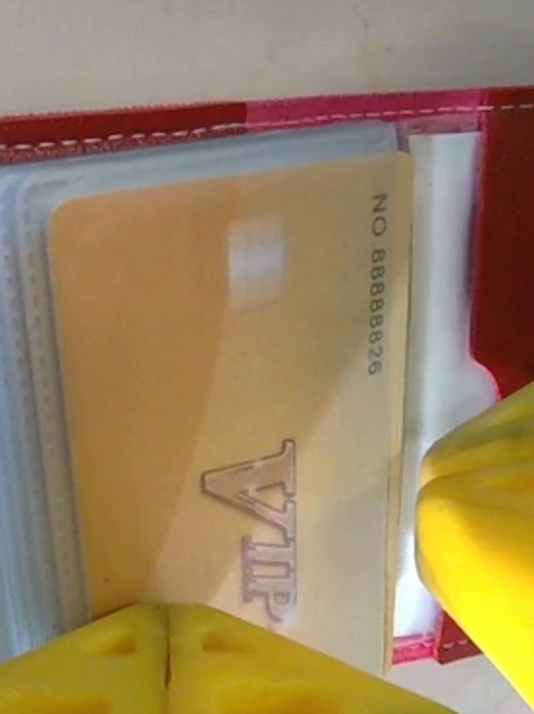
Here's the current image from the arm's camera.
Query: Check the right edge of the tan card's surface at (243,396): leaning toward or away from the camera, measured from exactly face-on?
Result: away from the camera
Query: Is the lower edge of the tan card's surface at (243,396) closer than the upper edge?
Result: no
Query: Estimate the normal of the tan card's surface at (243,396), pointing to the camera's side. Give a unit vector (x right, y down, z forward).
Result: x=0.63, y=0.23, z=-0.74
